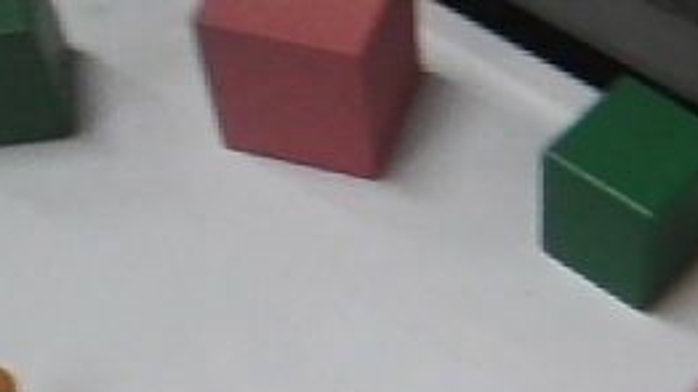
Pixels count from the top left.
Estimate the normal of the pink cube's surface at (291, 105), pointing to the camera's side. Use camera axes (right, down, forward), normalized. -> x=-0.32, y=0.72, z=-0.61
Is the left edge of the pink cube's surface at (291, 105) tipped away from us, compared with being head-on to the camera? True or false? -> true
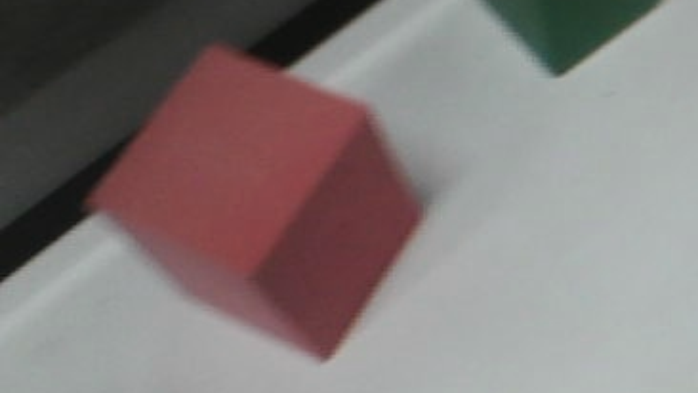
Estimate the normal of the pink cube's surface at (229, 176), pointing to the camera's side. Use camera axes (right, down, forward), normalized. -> x=-0.32, y=-0.52, z=-0.79
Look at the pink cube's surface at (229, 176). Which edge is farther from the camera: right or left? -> left
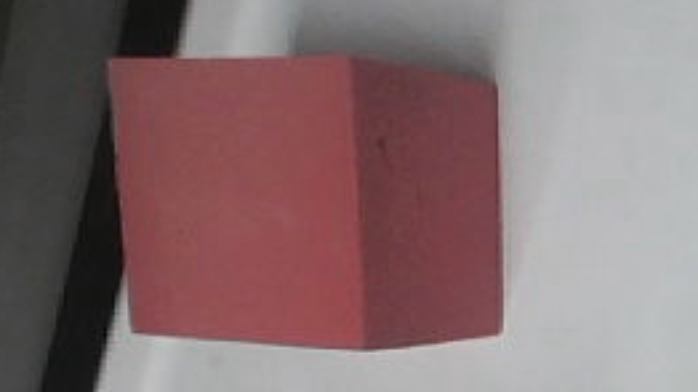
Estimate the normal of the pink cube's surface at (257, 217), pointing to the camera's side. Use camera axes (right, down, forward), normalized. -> x=-0.59, y=0.03, z=-0.81
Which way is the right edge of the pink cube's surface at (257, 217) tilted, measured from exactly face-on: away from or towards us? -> towards
